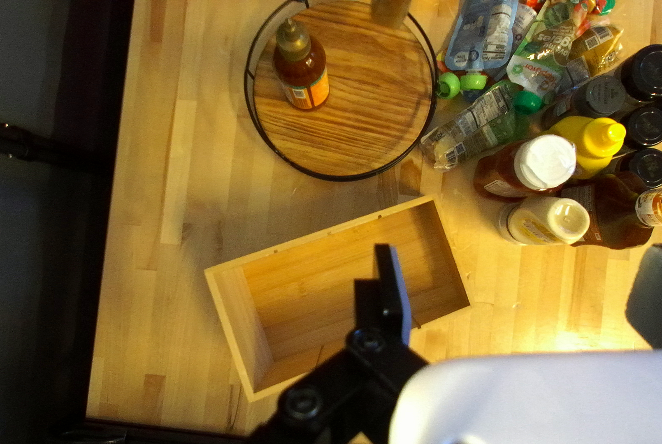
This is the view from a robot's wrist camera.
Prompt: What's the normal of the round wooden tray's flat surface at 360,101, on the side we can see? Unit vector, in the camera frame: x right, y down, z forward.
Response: (-0.06, -0.03, -1.00)

